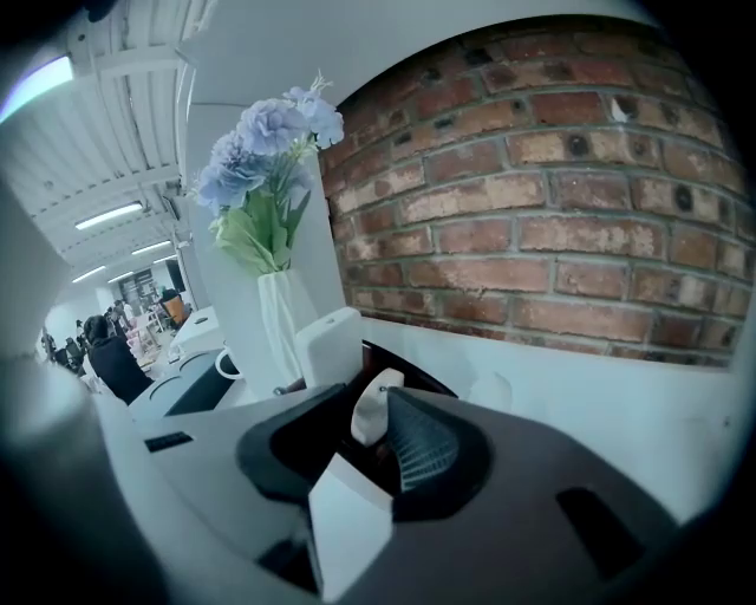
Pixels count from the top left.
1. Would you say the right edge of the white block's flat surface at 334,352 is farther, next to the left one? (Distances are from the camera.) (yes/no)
yes
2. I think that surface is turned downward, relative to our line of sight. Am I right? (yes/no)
yes
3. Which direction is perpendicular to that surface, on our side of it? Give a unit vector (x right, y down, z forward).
x=0.83, y=0.16, z=-0.54
